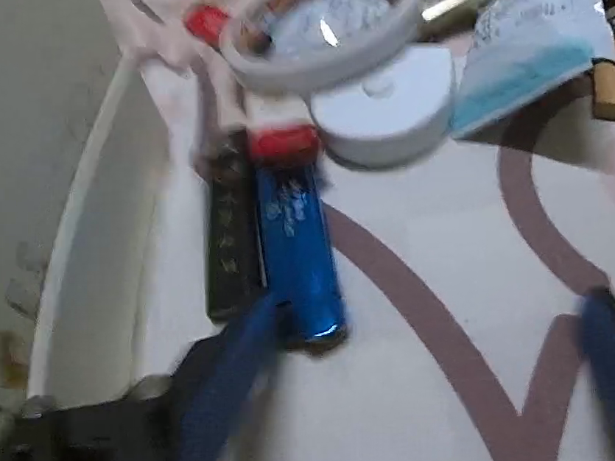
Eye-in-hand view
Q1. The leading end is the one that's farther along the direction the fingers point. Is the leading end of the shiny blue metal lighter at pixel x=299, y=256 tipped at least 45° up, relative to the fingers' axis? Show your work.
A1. Ends: upper x=281, y=163; lower x=321, y=349
Axis, lower to upper (right, down, forward): [-0.18, -0.79, 0.58]
Fingers: [0.23, -0.38, 0.90]
Result: no

